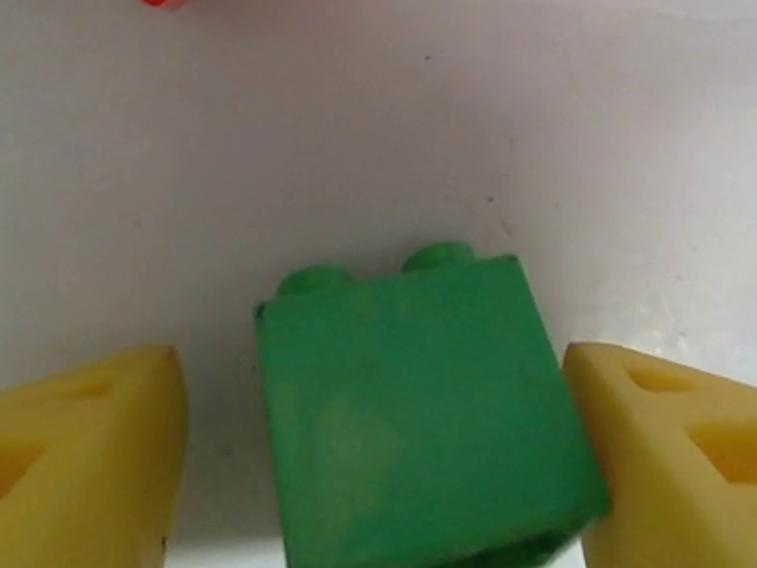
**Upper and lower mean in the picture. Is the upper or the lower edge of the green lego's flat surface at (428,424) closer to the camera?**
The lower edge.

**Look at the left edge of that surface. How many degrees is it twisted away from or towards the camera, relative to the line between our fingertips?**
Towards the camera by 2 degrees.

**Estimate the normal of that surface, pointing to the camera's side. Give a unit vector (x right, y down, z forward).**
[0.03, -0.43, -0.90]

